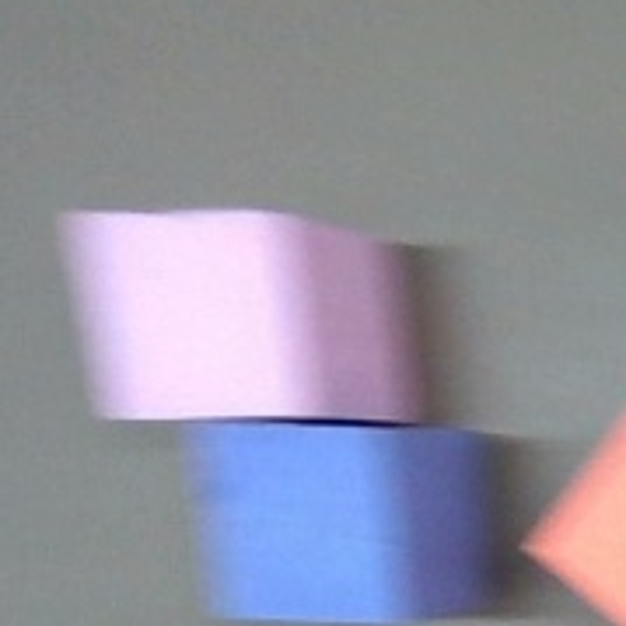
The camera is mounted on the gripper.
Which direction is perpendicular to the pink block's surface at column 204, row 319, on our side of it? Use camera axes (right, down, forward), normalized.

x=-0.52, y=-0.07, z=-0.85

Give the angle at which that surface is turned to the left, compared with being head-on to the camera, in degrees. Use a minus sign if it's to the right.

35

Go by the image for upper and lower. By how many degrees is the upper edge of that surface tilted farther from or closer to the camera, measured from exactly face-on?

4 degrees farther

